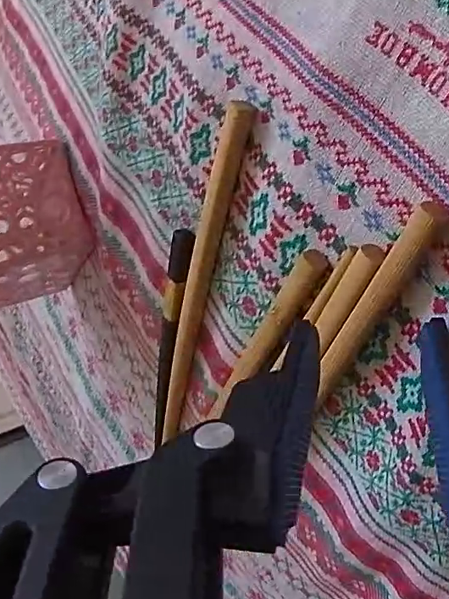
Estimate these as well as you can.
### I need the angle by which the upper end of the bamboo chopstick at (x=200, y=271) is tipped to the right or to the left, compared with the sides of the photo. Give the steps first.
Ends: upper (x=243, y=101); lower (x=169, y=443)
Result: Right by 12°

